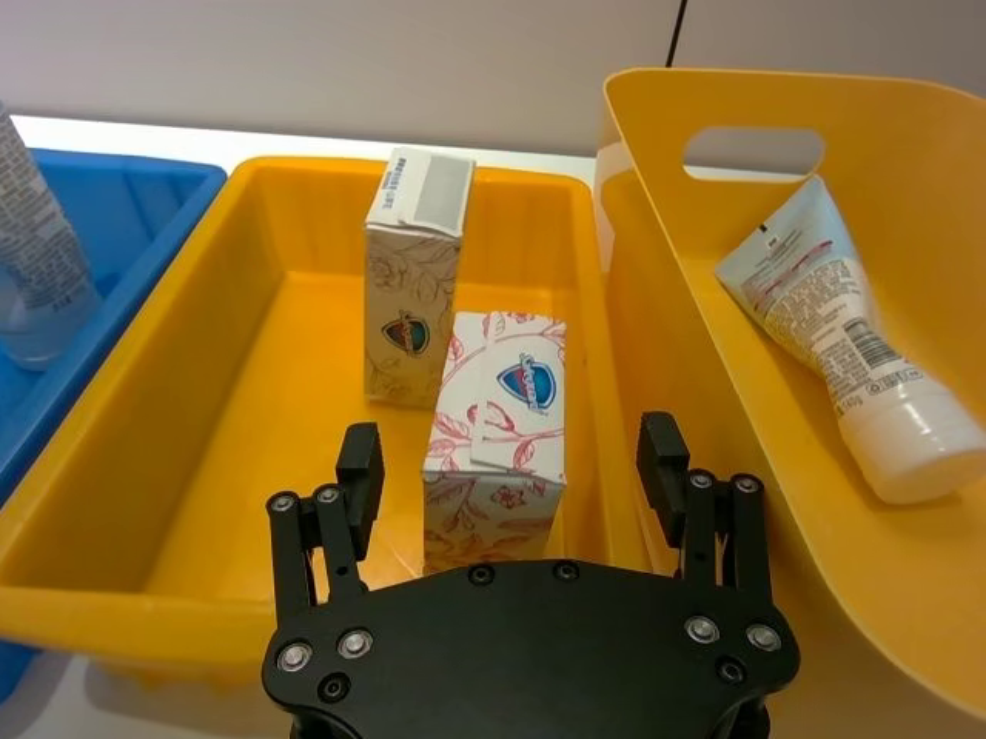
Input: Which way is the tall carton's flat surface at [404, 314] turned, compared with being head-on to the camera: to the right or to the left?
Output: To the left
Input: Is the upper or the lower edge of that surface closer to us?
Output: The upper edge
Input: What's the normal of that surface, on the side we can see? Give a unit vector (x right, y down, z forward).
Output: [-0.12, 0.73, -0.68]
